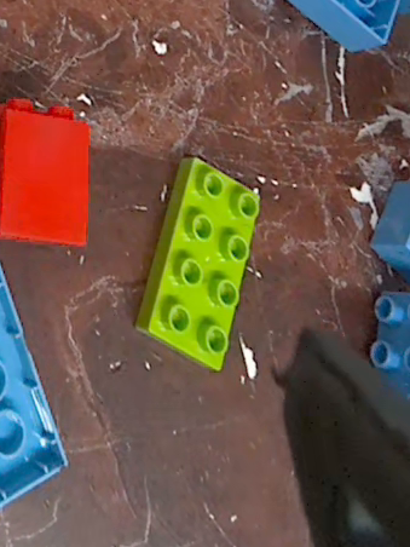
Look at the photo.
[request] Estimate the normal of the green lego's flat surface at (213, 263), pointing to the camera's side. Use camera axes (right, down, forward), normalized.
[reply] x=0.55, y=0.00, z=-0.83
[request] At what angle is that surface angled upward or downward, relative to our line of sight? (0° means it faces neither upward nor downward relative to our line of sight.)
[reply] Upward by 1 degree.
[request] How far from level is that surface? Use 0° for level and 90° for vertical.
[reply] 2 degrees.
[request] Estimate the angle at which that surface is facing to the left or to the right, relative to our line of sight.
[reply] To the right by 34 degrees.
